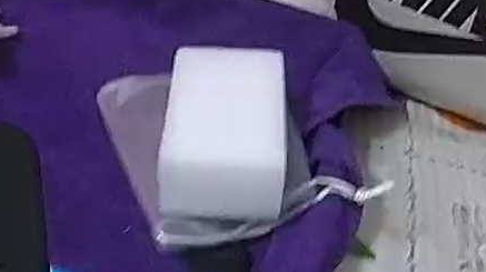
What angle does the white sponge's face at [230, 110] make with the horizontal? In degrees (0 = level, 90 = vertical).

8 degrees

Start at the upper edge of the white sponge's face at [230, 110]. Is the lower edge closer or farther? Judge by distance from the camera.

Closer

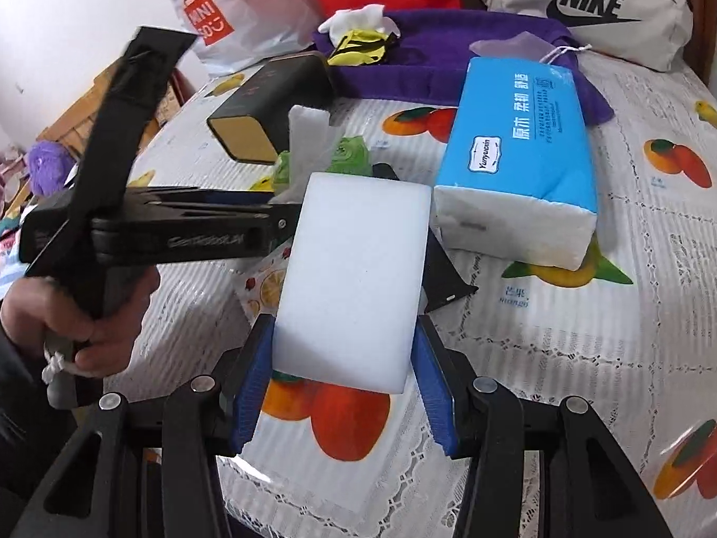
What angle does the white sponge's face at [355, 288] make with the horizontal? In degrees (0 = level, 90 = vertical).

19 degrees

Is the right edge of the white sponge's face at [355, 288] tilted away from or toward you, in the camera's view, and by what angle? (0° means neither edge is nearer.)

Toward by 5 degrees

